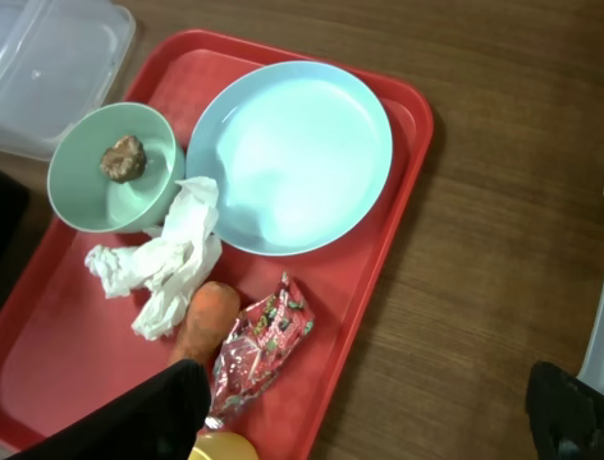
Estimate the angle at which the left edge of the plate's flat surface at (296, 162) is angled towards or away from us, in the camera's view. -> 18 degrees away
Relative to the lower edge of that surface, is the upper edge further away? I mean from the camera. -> yes
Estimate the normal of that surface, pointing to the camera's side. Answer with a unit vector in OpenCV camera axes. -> [-0.27, -0.25, -0.93]
